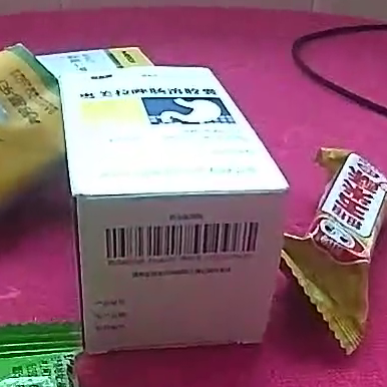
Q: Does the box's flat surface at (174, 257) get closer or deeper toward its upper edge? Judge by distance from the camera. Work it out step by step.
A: Normal (right, down, forward): [0.20, 0.50, -0.84]
Result: closer
